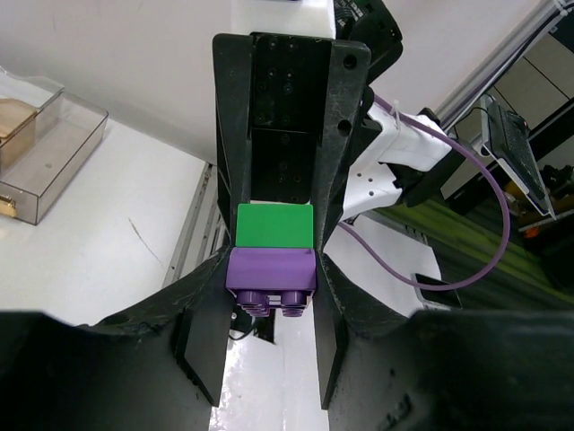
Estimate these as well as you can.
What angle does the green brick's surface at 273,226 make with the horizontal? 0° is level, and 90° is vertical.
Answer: 36°
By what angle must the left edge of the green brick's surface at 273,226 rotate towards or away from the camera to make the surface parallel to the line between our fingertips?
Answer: turn it 2° away from the camera
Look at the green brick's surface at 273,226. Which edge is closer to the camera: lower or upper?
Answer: lower
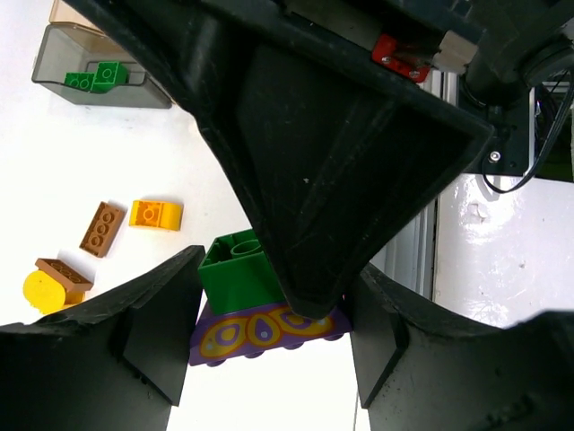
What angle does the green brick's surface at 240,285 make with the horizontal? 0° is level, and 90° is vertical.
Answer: 29°
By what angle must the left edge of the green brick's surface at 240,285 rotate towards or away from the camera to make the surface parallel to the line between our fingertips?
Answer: turn it 2° away from the camera
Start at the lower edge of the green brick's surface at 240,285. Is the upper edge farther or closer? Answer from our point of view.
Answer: closer
